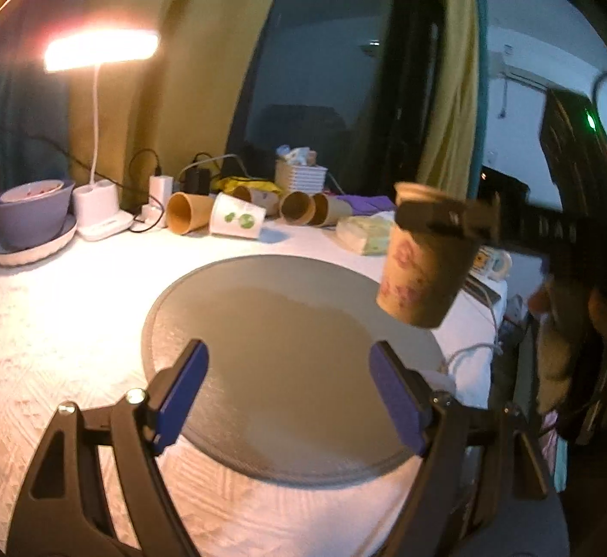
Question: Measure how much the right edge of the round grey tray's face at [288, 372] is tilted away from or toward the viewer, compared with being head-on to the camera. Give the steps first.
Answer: Normal (right, down, forward): x=0.20, y=-0.85, z=-0.48
Result: 13° away

